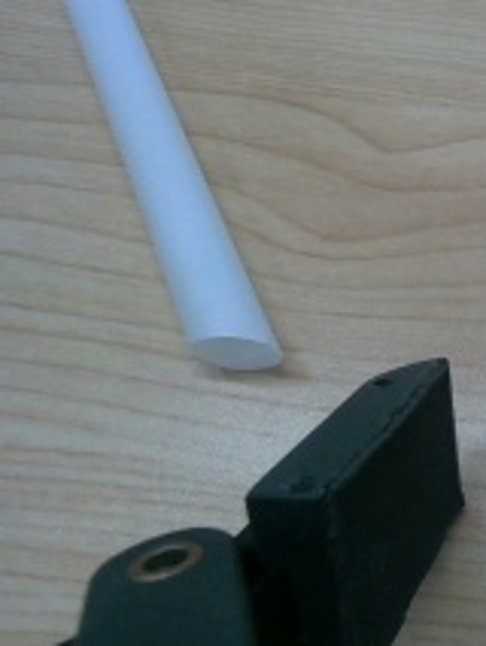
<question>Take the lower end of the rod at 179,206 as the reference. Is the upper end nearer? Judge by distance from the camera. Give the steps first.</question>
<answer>Ends: upper 93,0; lower 248,374
Axis, lower to upper (right, down, forward): (-0.25, -0.70, 0.67)
Result: no</answer>
